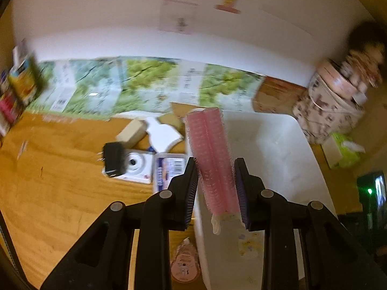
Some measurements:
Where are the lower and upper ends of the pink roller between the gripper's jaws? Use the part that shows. [225, 219] and [202, 109]
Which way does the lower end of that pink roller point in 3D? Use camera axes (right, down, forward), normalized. x=0.19, y=0.98, z=0.07
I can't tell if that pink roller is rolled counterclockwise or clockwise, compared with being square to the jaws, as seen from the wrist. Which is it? counterclockwise
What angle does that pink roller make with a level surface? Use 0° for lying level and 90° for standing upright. 33 degrees
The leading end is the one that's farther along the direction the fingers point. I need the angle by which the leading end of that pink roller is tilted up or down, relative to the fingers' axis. 72 degrees up
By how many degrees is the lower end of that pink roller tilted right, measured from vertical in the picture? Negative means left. 11
